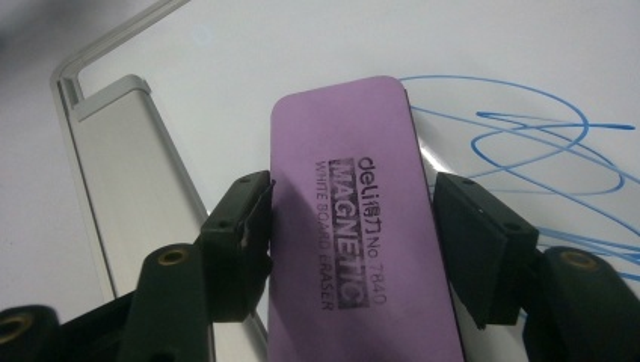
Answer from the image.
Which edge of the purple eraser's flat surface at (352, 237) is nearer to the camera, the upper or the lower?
the lower edge

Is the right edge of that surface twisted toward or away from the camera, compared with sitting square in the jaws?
toward the camera

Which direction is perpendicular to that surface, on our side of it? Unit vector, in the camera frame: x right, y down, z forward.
x=-0.20, y=-0.35, z=-0.91

